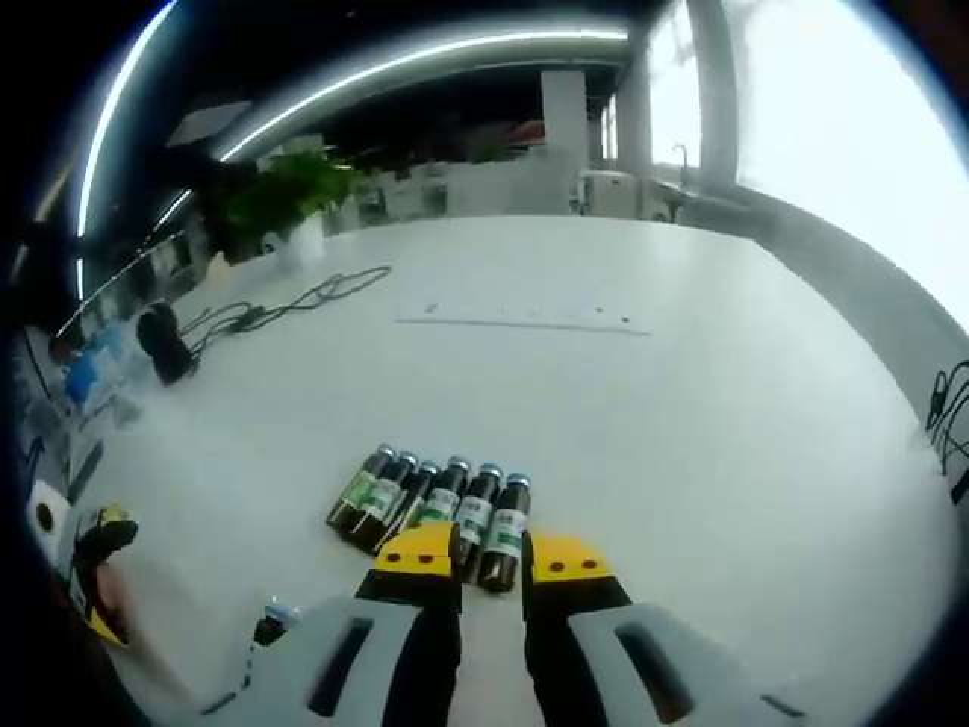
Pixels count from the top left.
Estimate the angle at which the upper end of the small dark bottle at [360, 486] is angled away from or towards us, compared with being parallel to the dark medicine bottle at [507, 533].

Towards by 3°.

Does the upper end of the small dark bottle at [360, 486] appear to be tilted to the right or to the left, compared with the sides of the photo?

Right.

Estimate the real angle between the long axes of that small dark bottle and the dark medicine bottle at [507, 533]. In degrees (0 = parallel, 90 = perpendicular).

7°.

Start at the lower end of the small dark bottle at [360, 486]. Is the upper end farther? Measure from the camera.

Yep.

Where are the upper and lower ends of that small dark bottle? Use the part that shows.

[388, 445] and [332, 527]

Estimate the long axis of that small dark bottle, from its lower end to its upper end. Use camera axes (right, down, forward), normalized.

(0.38, -0.59, 0.71)

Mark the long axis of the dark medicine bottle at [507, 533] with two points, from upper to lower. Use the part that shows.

[521, 474] and [492, 592]

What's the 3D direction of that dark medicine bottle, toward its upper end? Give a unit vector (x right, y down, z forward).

(0.26, -0.62, 0.74)

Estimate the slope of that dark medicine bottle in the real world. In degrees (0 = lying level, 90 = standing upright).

1°.

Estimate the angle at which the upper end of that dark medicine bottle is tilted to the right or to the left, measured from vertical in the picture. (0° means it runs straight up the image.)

Right by 14°.

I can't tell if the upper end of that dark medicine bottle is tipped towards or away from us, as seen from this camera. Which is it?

Away.

